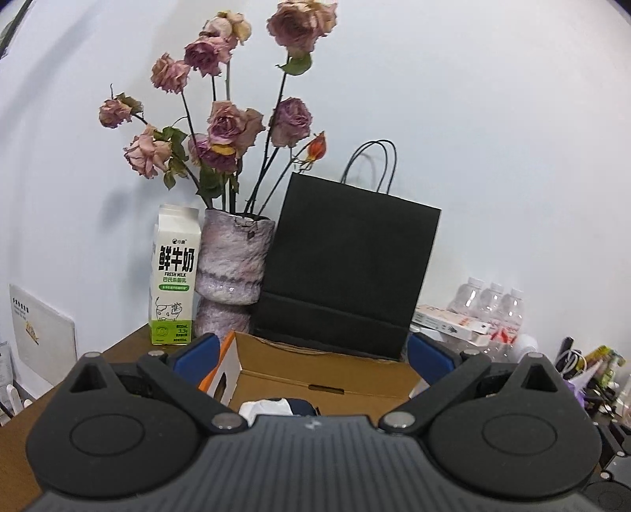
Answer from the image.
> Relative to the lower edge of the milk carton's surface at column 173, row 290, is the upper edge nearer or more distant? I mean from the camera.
nearer
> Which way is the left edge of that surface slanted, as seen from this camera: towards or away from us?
towards
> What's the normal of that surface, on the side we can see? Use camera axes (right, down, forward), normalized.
[0.57, 0.22, -0.79]
